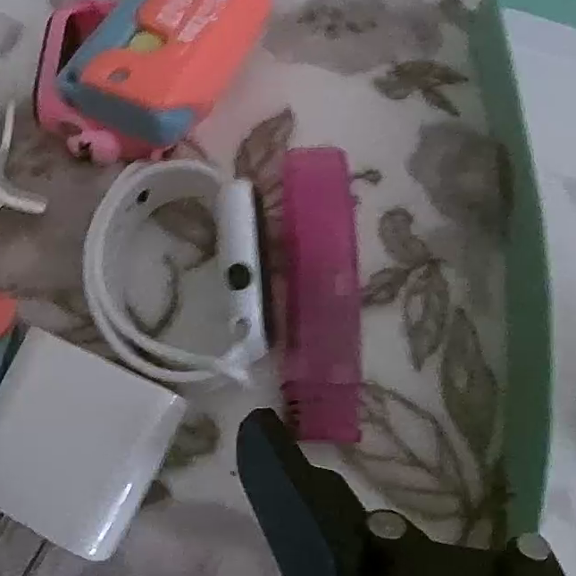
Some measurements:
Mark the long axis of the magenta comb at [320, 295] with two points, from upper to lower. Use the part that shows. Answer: [314, 147] and [315, 442]
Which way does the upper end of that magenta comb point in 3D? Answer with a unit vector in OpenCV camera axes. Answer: (0.01, -0.94, 0.33)
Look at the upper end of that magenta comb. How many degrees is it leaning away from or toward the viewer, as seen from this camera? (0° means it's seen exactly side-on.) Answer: 20 degrees away from the viewer
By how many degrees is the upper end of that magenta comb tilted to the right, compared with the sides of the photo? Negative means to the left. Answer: 0
